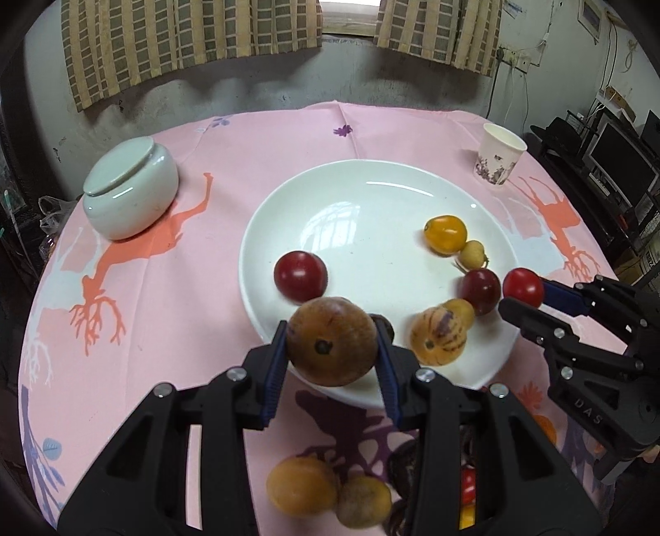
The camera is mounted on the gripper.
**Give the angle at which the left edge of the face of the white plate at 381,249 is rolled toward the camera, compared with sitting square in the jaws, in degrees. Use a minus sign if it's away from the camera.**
2

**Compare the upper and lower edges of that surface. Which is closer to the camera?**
the lower edge

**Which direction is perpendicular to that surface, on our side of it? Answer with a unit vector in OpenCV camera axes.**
x=0.05, y=-0.51, z=-0.86

